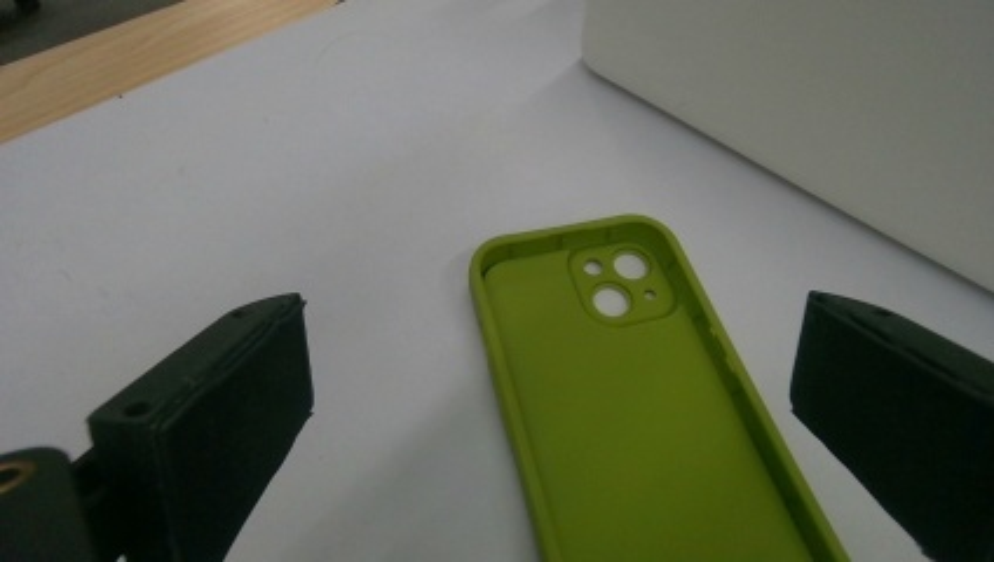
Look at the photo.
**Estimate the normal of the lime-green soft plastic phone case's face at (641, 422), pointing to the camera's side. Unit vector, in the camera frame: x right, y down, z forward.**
[0.04, -0.54, -0.84]

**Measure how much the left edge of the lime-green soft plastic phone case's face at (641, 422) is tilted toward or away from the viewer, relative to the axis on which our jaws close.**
2 degrees toward the viewer

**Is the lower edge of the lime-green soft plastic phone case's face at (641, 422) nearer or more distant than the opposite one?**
Nearer

